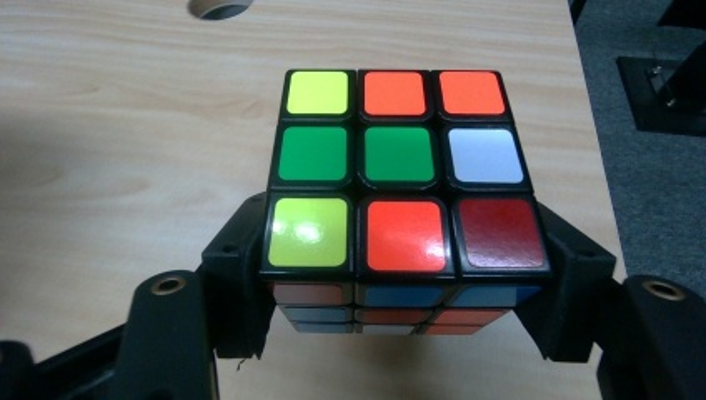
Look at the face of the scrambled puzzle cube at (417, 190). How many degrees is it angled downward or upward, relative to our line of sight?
30 deg upward
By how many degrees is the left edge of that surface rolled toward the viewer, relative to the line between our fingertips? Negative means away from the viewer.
0
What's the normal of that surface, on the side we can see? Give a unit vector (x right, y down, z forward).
(0.01, -0.47, -0.88)
